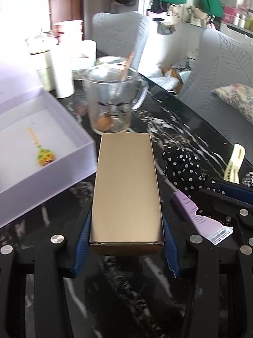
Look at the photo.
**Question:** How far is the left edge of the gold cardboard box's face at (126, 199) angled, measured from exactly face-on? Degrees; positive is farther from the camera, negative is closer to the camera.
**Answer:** -2

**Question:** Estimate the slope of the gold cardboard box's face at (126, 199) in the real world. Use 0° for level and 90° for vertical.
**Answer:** 2°

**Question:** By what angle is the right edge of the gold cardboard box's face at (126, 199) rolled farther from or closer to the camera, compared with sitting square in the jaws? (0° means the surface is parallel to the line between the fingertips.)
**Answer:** farther from the camera by 1°

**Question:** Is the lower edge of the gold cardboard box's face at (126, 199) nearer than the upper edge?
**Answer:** yep

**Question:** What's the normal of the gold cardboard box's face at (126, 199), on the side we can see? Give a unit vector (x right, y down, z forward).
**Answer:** (0.03, -0.62, -0.78)

